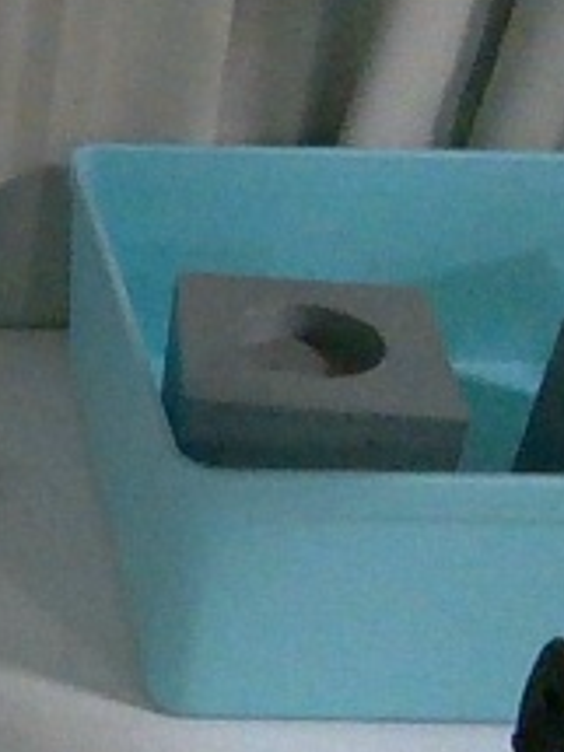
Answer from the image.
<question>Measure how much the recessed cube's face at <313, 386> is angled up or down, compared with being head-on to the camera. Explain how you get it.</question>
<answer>Normal (right, down, forward): (0.15, -0.83, -0.54)
Result: Up by 56 deg.</answer>
